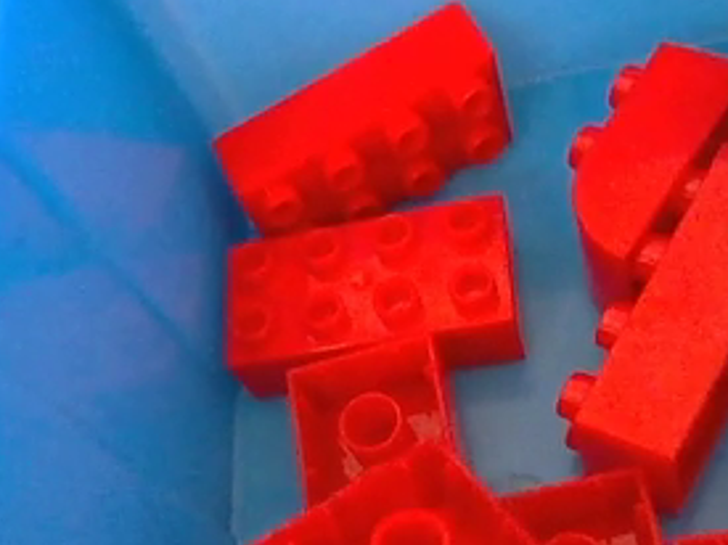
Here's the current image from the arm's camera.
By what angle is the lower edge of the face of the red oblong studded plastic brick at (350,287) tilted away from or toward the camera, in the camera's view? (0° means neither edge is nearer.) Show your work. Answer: Normal (right, down, forward): [-0.25, -0.44, -0.86]
Result: 26° toward the camera
